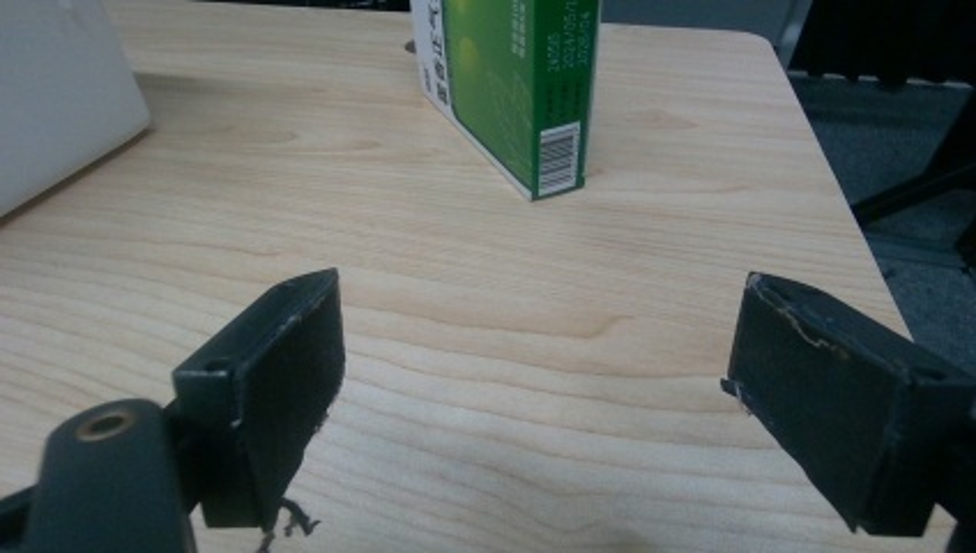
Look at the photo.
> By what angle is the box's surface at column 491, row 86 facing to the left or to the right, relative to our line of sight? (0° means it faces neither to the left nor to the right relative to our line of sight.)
66 degrees left
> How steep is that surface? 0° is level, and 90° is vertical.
88 degrees
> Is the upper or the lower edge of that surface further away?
lower
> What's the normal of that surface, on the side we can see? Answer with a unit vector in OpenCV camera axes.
[-0.89, 0.33, -0.30]
